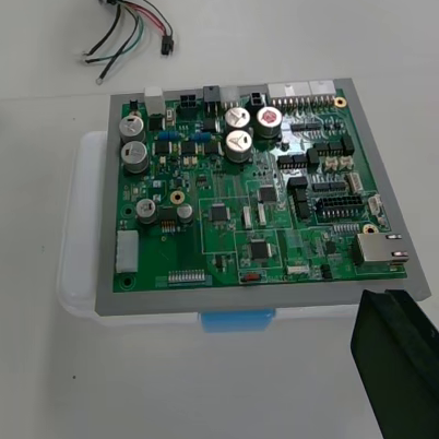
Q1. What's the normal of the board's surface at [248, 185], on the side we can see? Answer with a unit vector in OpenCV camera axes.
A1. (0.01, -0.36, -0.93)

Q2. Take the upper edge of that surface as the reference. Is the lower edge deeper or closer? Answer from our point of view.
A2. closer

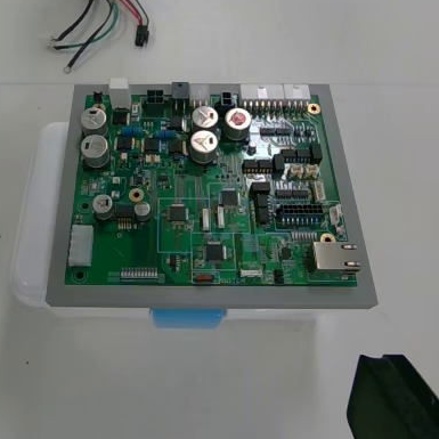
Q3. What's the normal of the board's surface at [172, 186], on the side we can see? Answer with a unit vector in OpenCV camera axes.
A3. (0.10, -0.37, -0.92)

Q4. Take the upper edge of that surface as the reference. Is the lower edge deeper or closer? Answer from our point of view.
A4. closer

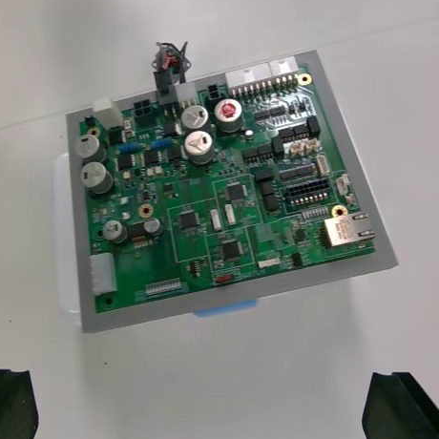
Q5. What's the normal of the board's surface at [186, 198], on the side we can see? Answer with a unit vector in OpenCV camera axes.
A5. (-0.11, -0.27, -0.96)

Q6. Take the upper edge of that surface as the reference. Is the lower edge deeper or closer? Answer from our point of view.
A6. closer

